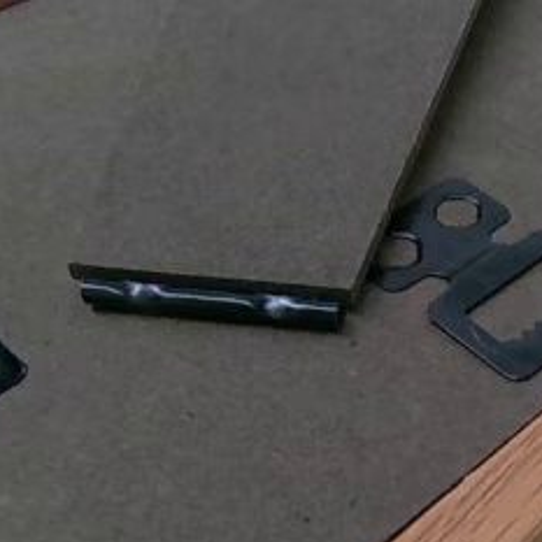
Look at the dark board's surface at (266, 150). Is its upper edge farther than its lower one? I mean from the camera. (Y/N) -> Y
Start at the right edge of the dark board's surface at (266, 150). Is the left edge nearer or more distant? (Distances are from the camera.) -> more distant
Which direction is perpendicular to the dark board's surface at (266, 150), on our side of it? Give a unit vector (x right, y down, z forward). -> [-0.13, -0.74, -0.66]
